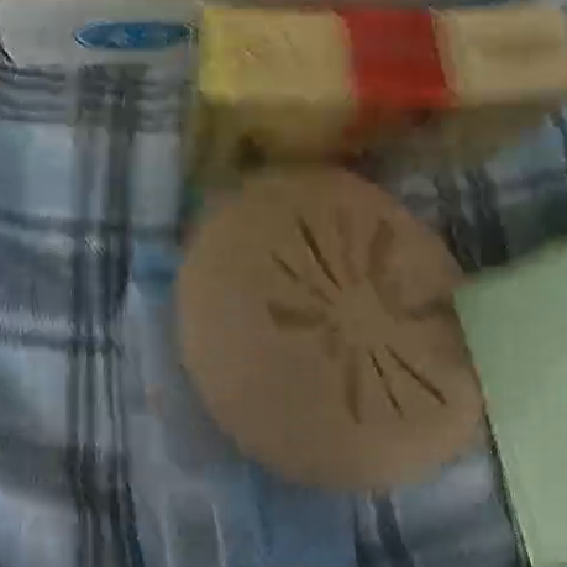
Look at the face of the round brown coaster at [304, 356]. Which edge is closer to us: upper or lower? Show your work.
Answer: Normal (right, down, forward): [0.60, -0.27, -0.76]
Result: Lower.
